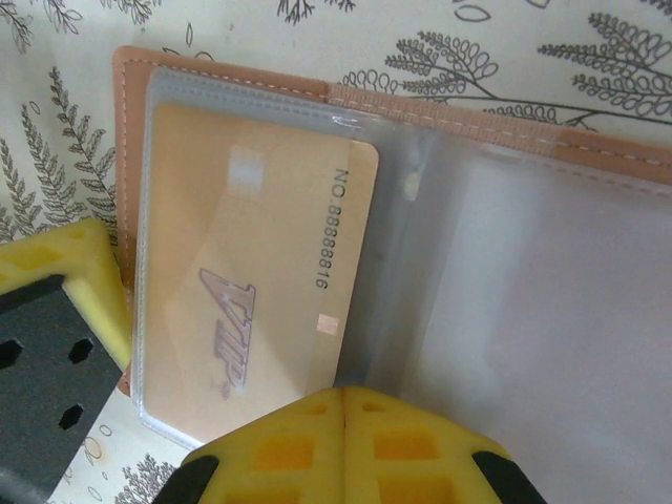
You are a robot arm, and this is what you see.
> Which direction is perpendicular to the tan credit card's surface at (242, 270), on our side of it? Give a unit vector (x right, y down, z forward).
(-0.36, 0.20, -0.91)
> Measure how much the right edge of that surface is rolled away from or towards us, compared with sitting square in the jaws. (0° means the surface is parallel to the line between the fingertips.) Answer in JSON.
{"direction": "towards", "degrees": 21}
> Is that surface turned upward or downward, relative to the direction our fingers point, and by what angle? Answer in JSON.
{"direction": "up", "degrees": 13}
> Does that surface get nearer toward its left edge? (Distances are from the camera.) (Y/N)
N
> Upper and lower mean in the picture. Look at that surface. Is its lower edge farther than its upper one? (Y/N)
Y
